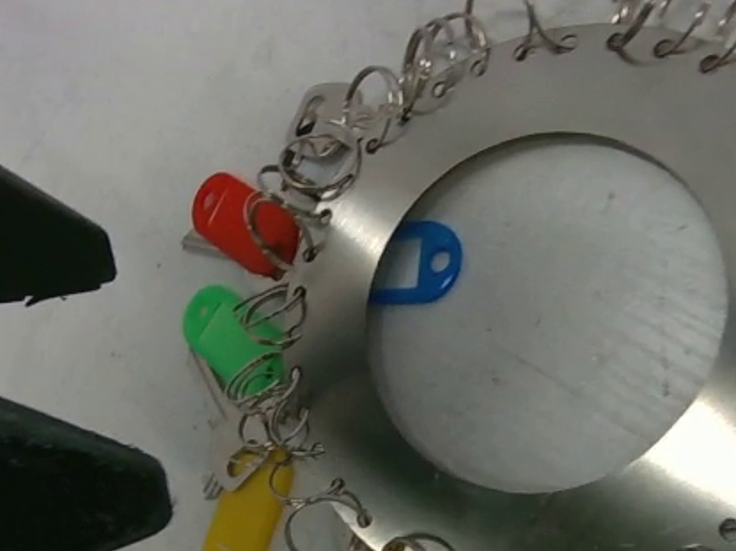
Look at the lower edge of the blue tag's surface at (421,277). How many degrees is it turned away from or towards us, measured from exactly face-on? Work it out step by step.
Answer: Normal (right, down, forward): [-0.53, -0.24, -0.81]
Result: towards by 16 degrees
